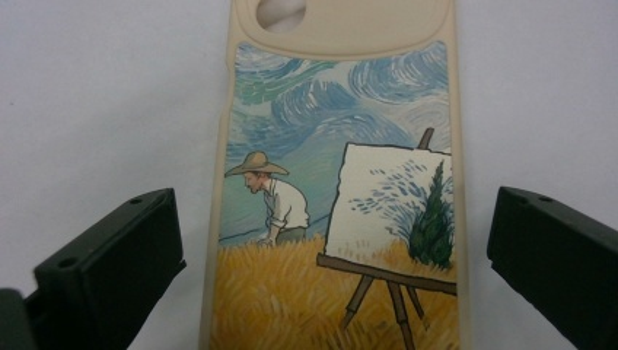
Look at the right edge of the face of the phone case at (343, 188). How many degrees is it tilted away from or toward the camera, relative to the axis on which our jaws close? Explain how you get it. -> Normal (right, down, forward): x=-0.04, y=-0.22, z=-0.98
Line between the fingertips: x=1.00, y=0.00, z=0.00
Result: 2° toward the camera
